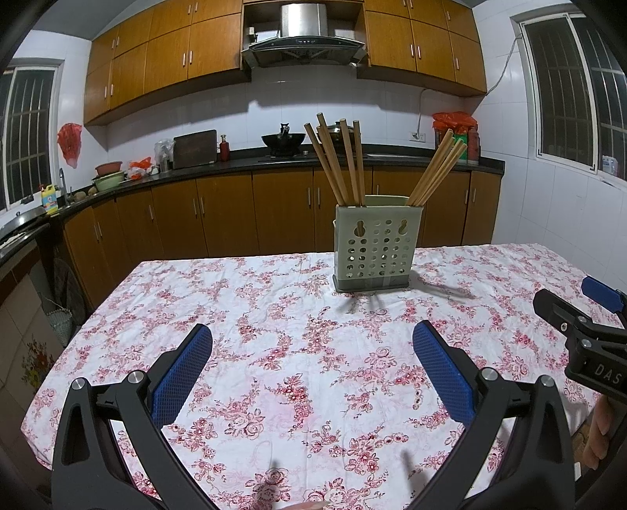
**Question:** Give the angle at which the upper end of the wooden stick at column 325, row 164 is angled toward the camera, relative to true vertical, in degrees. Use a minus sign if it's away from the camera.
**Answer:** 19

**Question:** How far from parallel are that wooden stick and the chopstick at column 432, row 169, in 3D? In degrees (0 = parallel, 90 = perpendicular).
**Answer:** 44°.

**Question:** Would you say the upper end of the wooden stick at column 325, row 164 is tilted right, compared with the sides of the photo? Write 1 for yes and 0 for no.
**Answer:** 0

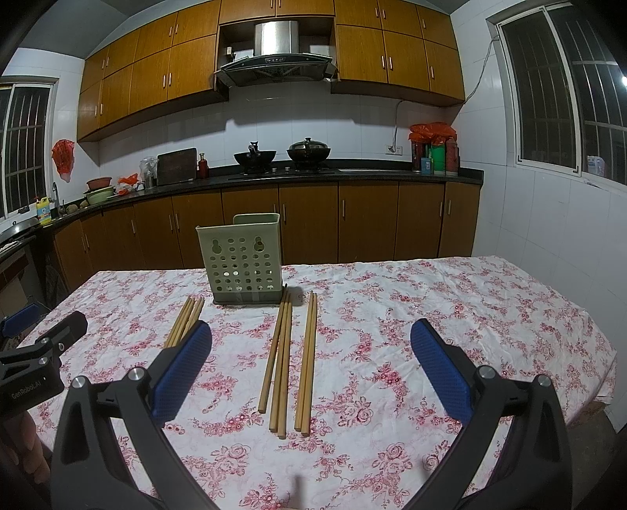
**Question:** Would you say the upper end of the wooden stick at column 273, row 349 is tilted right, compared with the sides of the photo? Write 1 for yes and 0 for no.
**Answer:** 1

